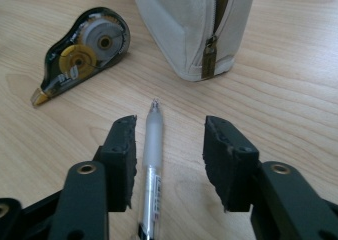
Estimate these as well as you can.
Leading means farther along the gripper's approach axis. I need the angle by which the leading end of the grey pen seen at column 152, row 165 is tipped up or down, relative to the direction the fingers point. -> up by 39 degrees
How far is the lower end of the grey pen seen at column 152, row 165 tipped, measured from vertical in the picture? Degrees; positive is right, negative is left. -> -2
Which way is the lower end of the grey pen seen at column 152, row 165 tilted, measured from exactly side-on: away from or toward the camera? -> toward the camera
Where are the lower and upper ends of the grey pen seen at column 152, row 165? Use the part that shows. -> column 149, row 239 and column 155, row 99
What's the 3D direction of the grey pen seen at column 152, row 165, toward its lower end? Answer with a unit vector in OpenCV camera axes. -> (0.00, 0.83, -0.57)
